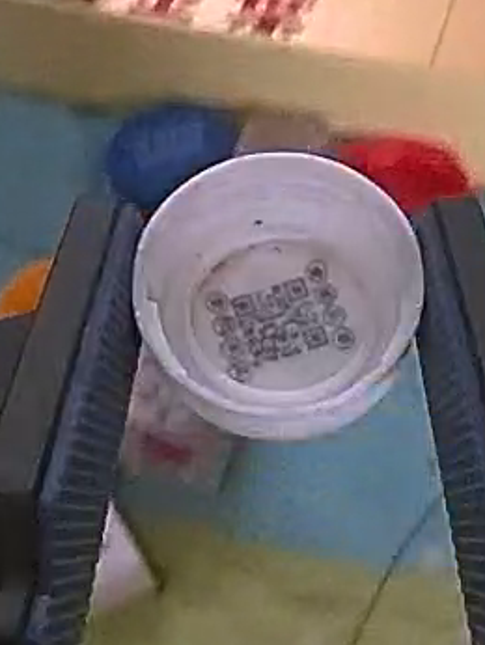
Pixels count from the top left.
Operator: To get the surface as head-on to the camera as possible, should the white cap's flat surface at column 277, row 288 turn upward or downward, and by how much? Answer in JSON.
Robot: {"turn": "none", "degrees": 0}
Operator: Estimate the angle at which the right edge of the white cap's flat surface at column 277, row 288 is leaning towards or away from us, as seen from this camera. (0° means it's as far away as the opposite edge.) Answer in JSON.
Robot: {"direction": "towards", "degrees": 8}
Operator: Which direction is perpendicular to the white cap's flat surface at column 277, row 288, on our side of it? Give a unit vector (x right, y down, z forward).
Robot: [-0.16, 0.03, -0.99]
